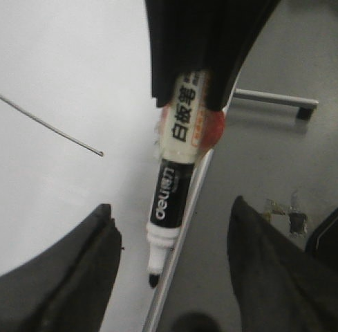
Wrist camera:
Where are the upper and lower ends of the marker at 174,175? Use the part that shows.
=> 197,70 and 151,287
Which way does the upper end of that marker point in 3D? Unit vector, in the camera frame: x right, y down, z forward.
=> x=0.20, y=-0.95, z=-0.24
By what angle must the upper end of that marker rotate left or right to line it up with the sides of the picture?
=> Turn it left by 12 degrees
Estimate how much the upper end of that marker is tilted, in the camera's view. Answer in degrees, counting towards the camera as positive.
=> 17
